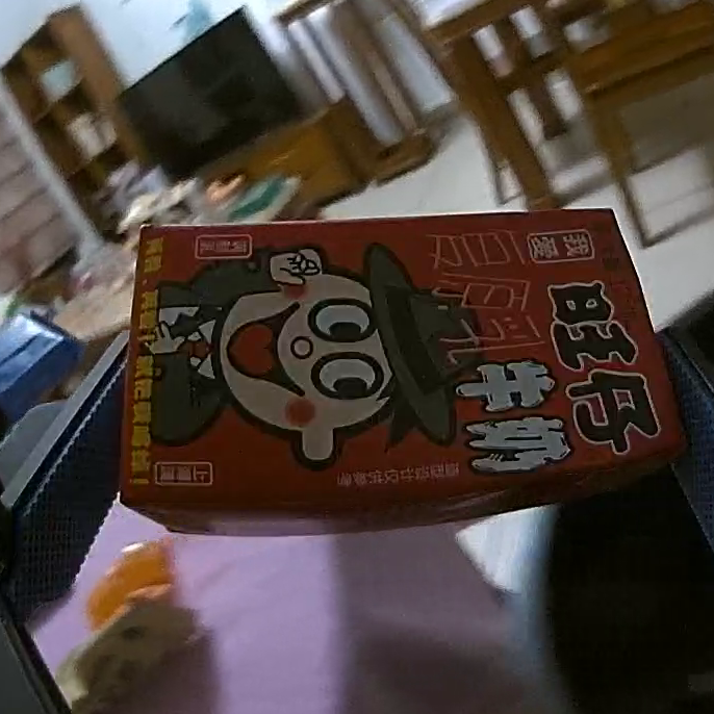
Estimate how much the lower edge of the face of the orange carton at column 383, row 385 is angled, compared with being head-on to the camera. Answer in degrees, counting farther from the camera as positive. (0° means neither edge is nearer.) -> -20
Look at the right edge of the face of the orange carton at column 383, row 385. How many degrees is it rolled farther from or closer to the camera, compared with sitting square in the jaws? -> farther from the camera by 4 degrees
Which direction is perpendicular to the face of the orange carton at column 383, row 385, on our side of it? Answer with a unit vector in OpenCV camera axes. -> [0.03, -0.38, -0.93]
